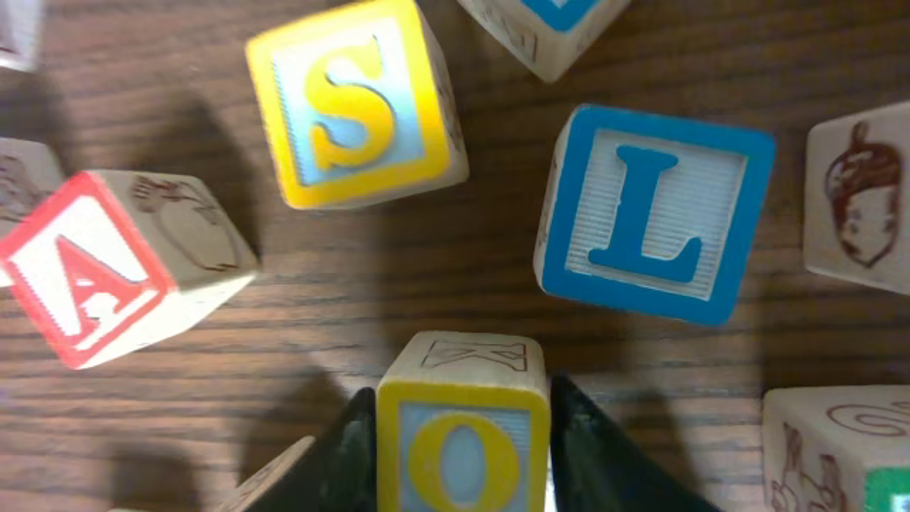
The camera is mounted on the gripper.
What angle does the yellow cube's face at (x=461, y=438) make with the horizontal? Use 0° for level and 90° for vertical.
3 degrees.
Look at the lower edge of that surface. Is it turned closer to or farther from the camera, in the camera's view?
Farther.
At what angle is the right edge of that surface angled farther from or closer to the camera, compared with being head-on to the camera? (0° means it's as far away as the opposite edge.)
5 degrees closer.
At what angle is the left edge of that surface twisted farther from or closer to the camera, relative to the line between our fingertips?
5 degrees farther.
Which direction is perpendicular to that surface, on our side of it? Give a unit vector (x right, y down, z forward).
(-0.09, 0.09, -0.99)
